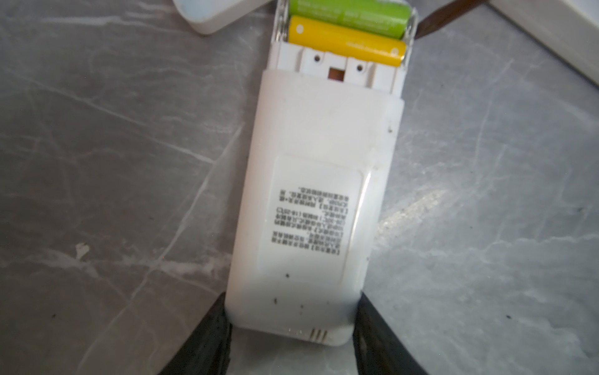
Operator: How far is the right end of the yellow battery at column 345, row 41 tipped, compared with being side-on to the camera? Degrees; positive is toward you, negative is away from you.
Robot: -6
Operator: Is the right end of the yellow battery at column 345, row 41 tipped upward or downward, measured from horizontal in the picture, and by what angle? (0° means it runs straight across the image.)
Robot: Downward by 13 degrees
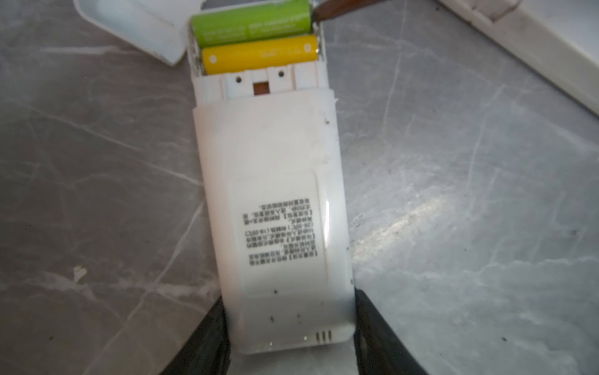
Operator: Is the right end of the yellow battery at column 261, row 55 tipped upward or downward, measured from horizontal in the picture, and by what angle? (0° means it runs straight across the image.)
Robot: Upward by 8 degrees
